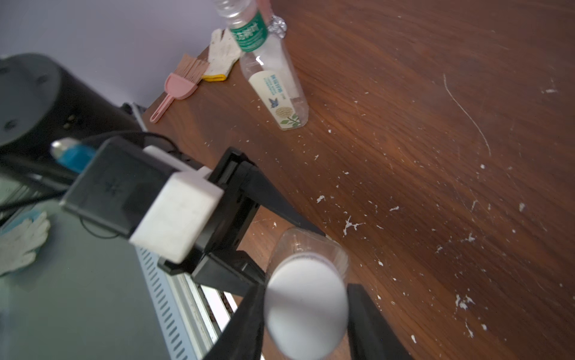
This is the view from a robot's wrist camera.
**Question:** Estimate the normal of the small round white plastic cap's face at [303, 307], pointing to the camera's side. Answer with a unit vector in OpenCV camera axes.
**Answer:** [-0.05, -0.08, -1.00]

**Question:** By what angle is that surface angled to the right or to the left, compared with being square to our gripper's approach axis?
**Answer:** 0°

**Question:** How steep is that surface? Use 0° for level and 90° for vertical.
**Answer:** 23°

